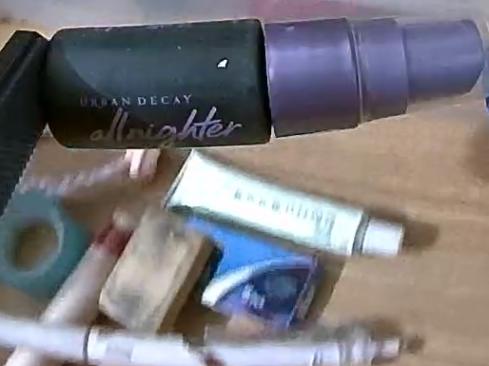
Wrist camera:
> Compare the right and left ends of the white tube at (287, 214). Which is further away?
the left end
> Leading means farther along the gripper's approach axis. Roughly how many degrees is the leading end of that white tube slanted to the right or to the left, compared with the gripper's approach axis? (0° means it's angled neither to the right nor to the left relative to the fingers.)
to the left by 62°
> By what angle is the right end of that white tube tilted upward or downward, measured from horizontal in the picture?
downward by 18°
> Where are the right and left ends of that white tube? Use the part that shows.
(401, 246) and (175, 174)
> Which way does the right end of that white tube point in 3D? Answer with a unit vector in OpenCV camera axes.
(0.86, 0.31, -0.40)
